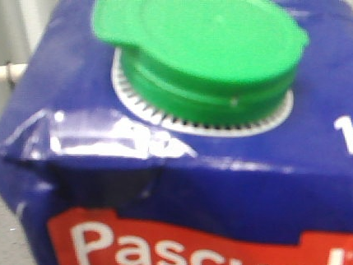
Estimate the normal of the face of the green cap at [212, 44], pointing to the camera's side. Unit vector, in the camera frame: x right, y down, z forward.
(0.01, -0.69, -0.72)
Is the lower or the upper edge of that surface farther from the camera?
Upper.
